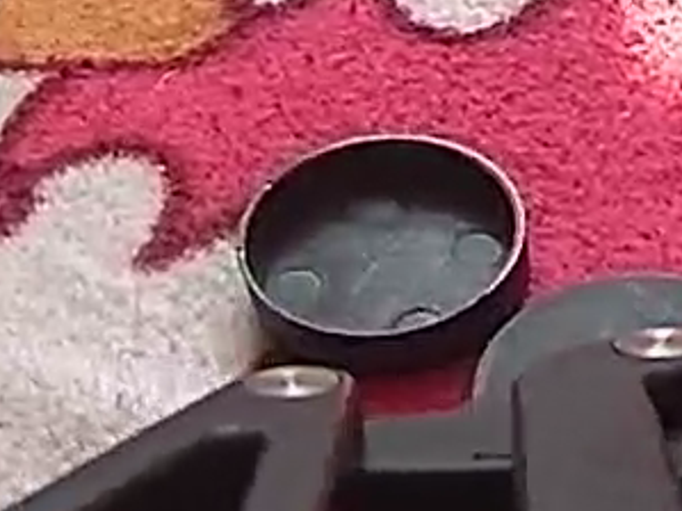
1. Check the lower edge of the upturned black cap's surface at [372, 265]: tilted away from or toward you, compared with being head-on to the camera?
toward me
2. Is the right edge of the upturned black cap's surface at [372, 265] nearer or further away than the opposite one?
nearer
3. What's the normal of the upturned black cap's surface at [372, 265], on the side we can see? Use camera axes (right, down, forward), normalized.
(-0.16, -0.73, -0.67)
